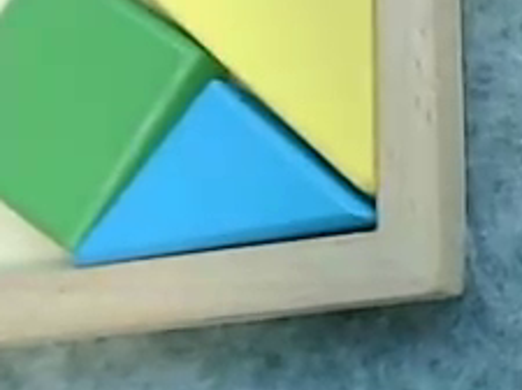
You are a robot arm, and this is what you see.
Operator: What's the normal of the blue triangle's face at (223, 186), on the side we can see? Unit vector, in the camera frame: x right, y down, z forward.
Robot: [-0.56, -0.15, -0.81]
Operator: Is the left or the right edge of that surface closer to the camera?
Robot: the right edge
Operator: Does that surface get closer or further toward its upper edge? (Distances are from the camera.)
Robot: further
